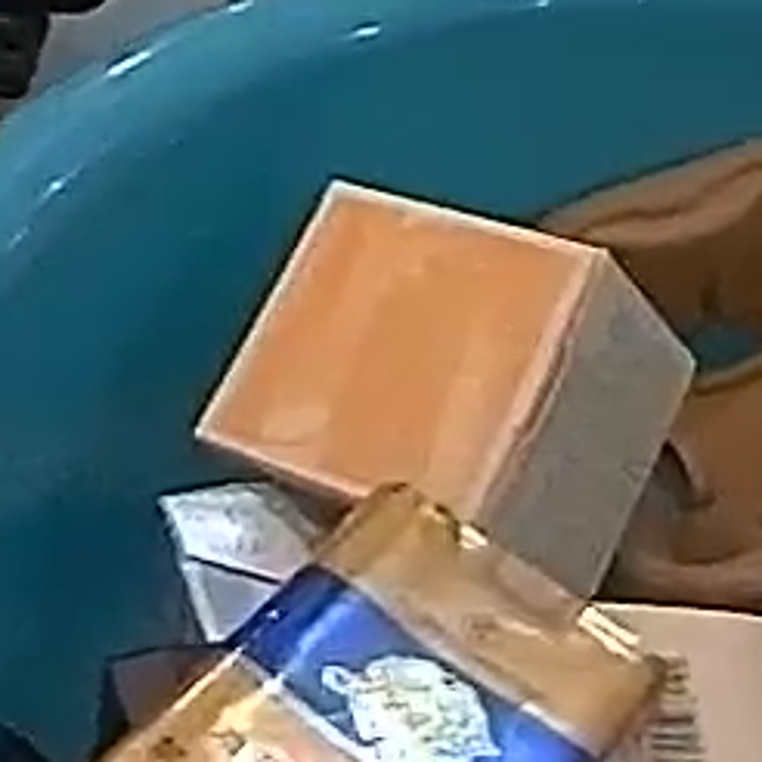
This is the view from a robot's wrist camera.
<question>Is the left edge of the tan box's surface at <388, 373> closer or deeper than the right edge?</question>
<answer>Deeper.</answer>
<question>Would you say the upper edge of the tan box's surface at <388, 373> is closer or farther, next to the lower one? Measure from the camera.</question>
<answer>Farther.</answer>
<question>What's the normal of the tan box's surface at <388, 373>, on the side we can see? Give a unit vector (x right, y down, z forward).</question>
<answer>(-0.38, -0.37, -0.85)</answer>
